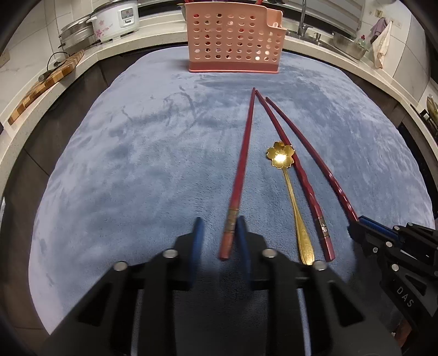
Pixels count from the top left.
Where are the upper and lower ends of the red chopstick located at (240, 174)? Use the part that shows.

(253, 87) and (222, 260)

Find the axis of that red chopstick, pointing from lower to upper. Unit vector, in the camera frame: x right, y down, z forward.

x=0.22, y=-0.82, z=0.53

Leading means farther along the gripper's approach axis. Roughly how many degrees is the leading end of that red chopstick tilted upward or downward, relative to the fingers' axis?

42 degrees up.

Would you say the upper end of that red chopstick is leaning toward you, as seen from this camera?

Nope.

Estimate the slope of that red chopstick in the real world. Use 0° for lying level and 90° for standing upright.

1 degree.

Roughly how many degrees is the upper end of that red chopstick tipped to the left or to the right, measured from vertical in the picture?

10 degrees right.

